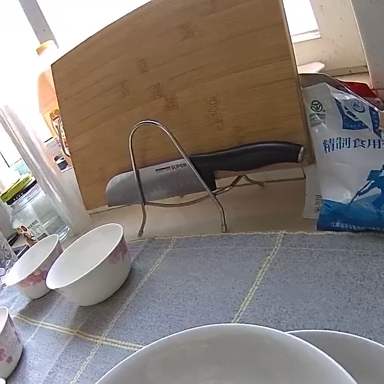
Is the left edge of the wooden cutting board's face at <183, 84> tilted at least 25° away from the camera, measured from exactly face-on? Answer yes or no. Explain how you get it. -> Normal (right, down, forward): [-0.54, 0.23, -0.81]
Result: Yes
